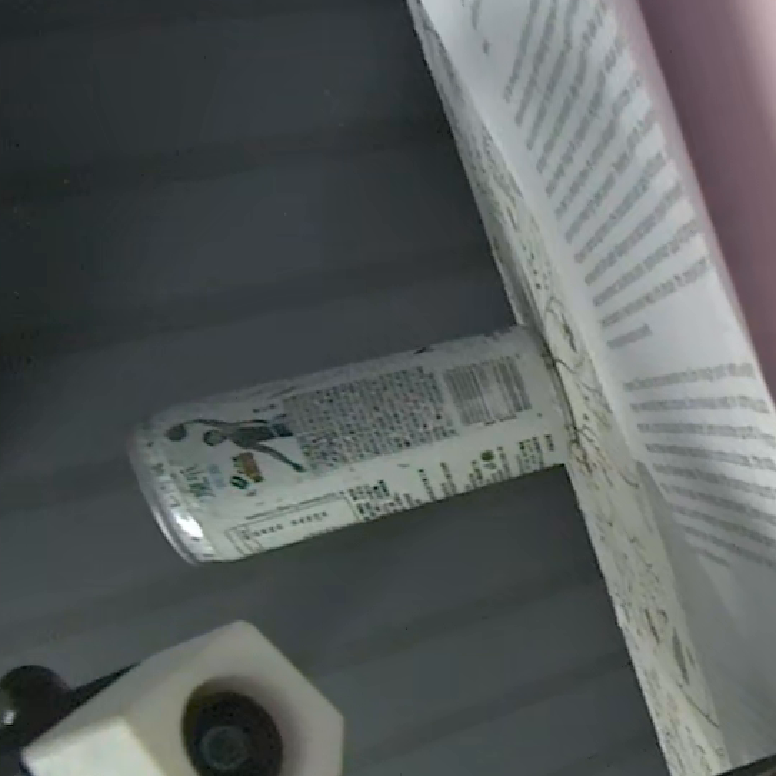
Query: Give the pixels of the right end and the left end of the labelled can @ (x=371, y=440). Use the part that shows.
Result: (x=559, y=387) and (x=149, y=504)
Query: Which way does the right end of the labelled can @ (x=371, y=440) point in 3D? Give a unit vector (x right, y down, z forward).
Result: x=0.95, y=-0.33, z=-0.01
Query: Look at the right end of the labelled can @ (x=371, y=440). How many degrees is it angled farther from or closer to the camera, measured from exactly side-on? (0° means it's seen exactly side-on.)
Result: 2 deg closer.
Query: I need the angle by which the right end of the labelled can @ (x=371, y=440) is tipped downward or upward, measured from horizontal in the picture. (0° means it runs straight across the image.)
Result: 16 deg up.
